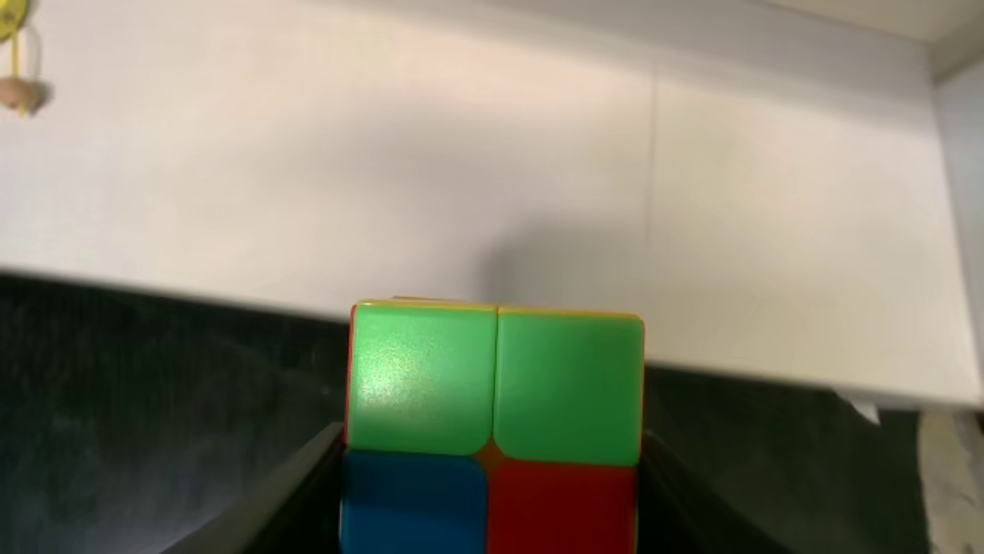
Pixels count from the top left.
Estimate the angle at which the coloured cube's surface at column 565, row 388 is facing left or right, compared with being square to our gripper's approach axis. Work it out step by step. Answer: Normal (right, down, forward): x=0.00, y=-0.09, z=-1.00
Fingers: x=0.01, y=-0.47, z=0.88
Result: 0 degrees
